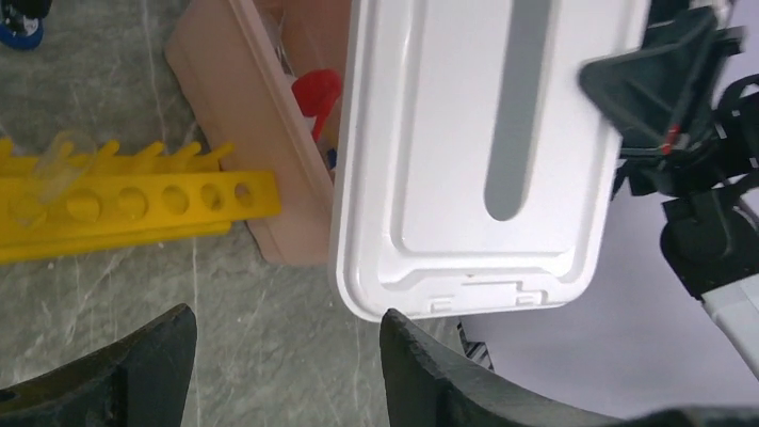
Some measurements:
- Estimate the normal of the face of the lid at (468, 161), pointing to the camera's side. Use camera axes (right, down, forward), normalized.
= (0.55, 0.14, -0.82)
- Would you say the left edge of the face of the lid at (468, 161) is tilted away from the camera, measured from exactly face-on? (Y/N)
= N
